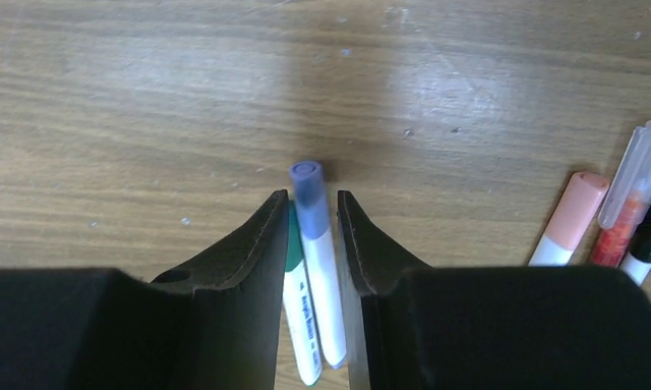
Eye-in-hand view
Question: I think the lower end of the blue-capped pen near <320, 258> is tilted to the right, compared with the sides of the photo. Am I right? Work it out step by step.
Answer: Ends: lower <337, 368>; upper <305, 161>
Result: Yes.

